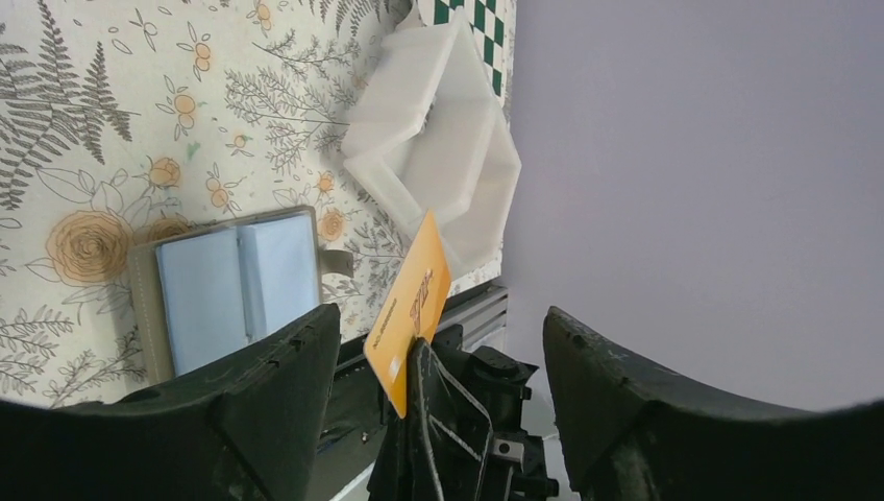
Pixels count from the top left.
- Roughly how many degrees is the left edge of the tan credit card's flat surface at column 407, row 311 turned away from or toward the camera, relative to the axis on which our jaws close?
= 69 degrees toward
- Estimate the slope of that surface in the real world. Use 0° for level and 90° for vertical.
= 7 degrees
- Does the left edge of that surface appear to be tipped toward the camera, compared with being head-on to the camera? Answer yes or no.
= yes
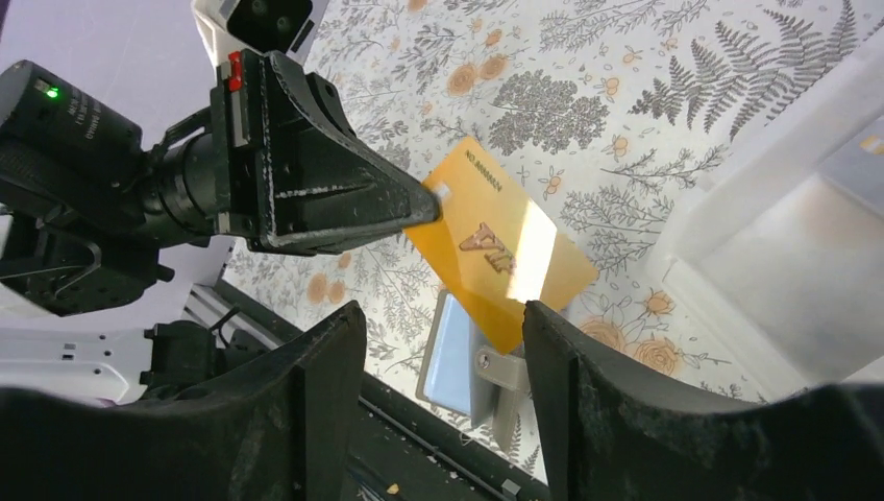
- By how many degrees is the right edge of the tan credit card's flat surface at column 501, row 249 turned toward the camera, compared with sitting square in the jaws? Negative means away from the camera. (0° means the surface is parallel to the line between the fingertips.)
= 24
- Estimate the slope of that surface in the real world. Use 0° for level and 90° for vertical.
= 17 degrees
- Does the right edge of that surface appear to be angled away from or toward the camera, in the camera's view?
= toward
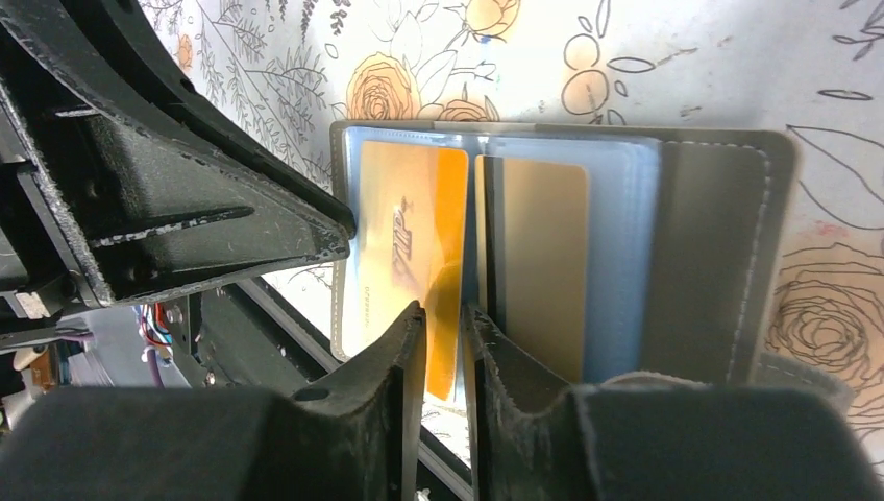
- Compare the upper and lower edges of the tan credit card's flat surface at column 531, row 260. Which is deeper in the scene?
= lower
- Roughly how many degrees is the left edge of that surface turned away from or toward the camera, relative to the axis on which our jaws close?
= 43 degrees away
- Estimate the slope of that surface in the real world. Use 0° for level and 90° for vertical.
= 3 degrees
